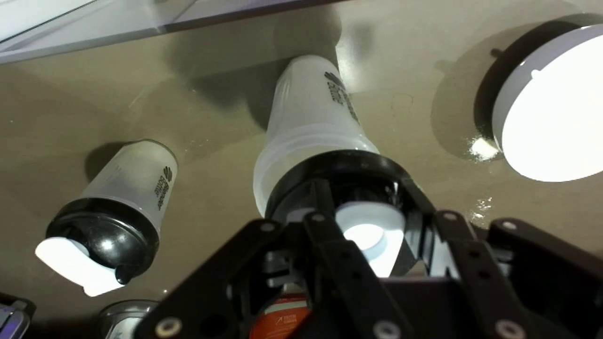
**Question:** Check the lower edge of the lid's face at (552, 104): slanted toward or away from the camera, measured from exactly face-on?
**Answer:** Away.

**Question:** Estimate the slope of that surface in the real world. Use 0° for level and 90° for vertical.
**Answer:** 12°.

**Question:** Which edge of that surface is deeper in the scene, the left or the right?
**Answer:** Right.

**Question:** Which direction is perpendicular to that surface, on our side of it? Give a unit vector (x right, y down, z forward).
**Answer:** x=0.21, y=0.62, z=-0.76

